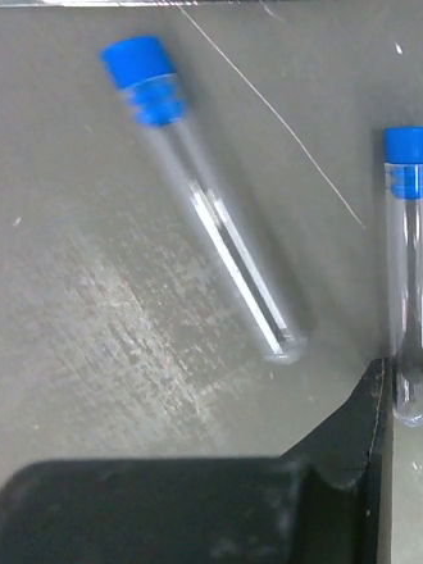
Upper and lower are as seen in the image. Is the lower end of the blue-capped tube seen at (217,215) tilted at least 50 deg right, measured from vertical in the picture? nope
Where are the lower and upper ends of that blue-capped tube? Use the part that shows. (296,359) and (121,40)
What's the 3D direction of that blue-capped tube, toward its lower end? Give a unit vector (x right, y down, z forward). [0.47, 0.86, 0.18]
